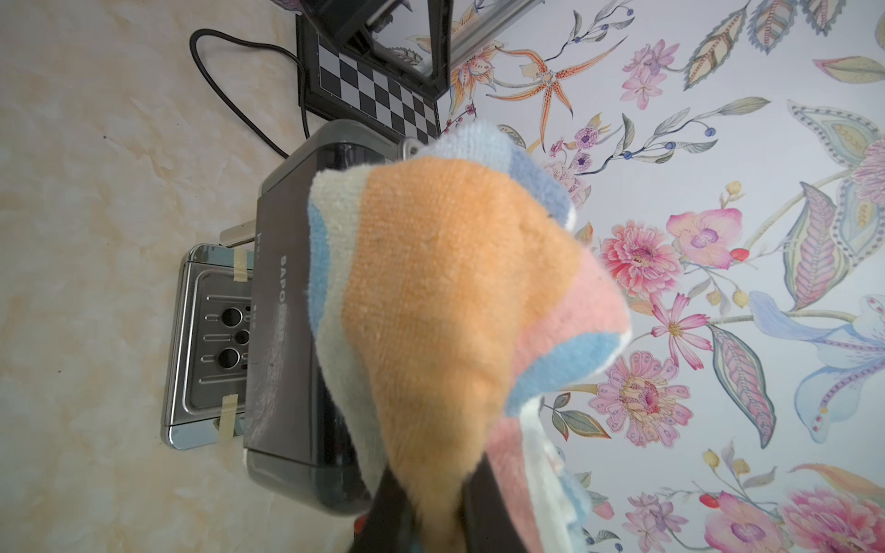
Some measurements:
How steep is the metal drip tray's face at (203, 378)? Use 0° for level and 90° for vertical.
3°.

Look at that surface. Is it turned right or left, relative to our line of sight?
Right.

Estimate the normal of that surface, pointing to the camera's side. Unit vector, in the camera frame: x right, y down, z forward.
[0.77, -0.17, -0.61]

